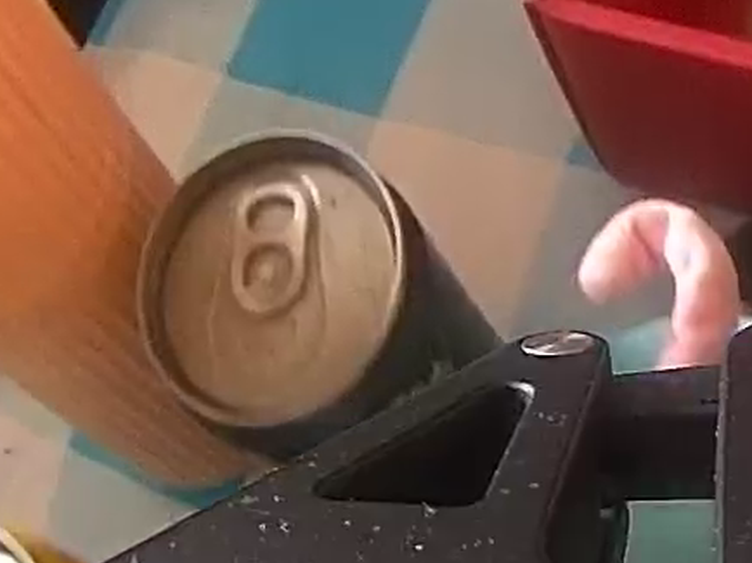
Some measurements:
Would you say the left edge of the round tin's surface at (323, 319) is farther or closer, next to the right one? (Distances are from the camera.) farther
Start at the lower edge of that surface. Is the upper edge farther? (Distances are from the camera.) yes
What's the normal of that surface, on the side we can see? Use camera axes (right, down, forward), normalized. (-0.37, -0.35, -0.86)
